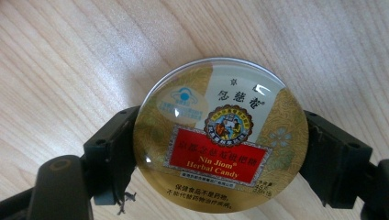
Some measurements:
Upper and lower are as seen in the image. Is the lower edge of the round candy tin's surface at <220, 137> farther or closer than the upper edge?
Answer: farther
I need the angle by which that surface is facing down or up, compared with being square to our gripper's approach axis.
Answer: 2 degrees down
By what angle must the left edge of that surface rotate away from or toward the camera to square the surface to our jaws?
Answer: turn it 2 degrees toward the camera
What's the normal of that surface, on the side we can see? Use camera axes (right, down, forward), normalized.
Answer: [-0.03, 0.35, -0.94]
